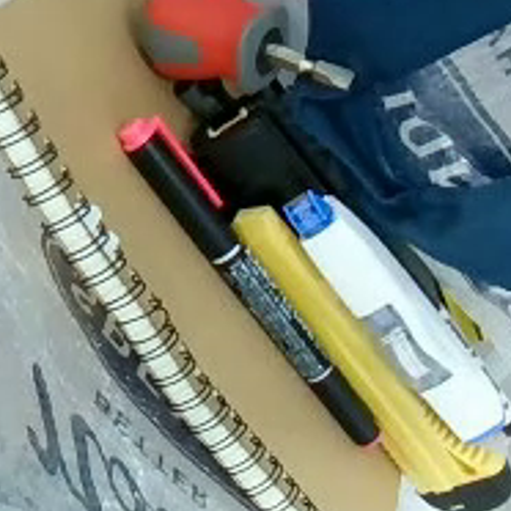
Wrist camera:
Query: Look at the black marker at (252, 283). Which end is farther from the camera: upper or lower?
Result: the lower end
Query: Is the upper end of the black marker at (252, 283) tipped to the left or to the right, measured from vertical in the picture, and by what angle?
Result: to the left by 37°
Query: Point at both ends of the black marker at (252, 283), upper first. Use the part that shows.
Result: (130, 124) and (369, 445)
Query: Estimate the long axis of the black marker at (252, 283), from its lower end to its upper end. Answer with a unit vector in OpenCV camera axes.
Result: x=-0.57, y=-0.75, z=-0.33
